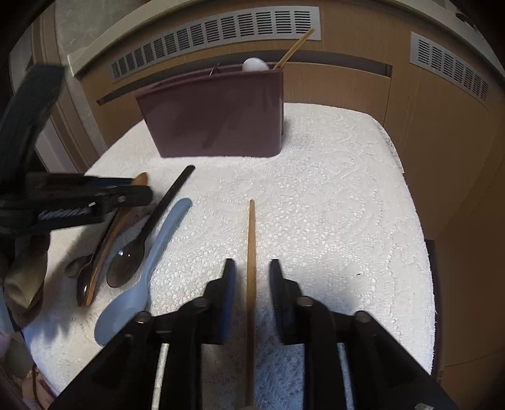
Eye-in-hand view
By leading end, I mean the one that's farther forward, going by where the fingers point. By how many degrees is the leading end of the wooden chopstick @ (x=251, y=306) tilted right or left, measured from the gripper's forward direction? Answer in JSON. {"direction": "right", "degrees": 1}
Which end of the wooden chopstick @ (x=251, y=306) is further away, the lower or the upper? the upper end
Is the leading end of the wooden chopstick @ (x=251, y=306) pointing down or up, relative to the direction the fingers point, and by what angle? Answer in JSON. {"direction": "up", "degrees": 35}
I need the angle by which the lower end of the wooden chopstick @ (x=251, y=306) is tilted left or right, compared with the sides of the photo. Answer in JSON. {"direction": "left", "degrees": 1}
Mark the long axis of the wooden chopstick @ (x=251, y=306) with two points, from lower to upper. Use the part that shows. (x=249, y=409) and (x=252, y=199)
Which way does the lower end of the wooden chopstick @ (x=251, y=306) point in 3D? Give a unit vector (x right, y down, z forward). [-0.01, 0.73, -0.68]
